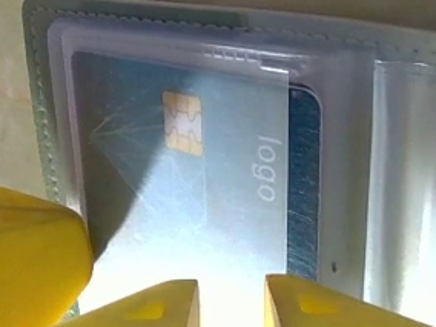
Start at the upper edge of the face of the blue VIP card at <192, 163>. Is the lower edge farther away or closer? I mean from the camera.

farther away

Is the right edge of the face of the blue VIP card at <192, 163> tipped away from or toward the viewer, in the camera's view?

toward the viewer

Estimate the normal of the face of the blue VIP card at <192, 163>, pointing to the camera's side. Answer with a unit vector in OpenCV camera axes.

x=-0.59, y=0.36, z=-0.72

